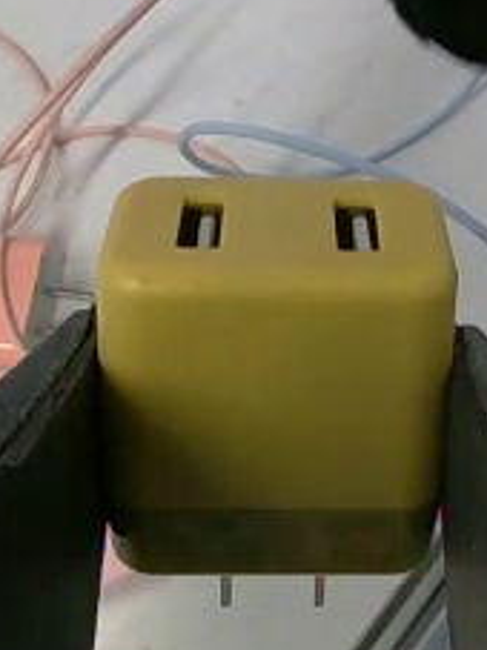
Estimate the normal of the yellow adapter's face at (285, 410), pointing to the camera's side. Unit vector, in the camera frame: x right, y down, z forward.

(-0.07, 0.48, -0.87)

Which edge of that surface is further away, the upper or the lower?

lower

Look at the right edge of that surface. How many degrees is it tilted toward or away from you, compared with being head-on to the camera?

toward by 3 deg

